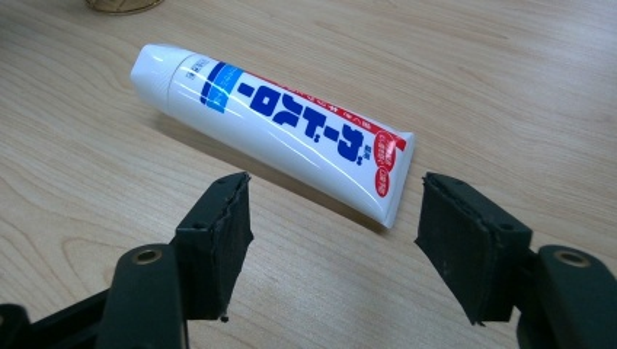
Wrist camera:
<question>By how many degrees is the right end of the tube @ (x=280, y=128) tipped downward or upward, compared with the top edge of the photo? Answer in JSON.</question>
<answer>{"direction": "down", "degrees": 24}</answer>
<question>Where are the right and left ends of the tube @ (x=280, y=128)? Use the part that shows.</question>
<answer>(x=411, y=186) and (x=133, y=64)</answer>
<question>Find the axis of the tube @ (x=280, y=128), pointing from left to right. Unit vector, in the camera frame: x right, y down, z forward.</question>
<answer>x=0.91, y=0.41, z=-0.05</answer>
